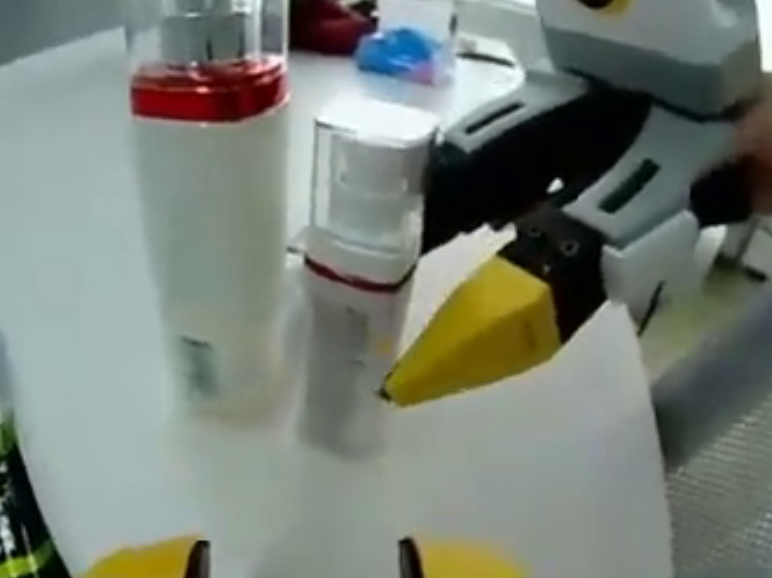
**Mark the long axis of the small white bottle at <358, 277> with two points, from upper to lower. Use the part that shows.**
<375, 99> and <335, 454>

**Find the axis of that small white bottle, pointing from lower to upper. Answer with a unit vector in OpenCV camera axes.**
(0.13, -0.84, -0.52)

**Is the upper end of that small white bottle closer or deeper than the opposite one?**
closer

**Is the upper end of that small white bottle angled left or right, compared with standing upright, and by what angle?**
1 deg left

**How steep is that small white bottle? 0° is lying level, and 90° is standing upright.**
86 deg

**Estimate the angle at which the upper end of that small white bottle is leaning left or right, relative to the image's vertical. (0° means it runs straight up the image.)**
6 deg right

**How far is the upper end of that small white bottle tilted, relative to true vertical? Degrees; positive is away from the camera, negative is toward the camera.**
4

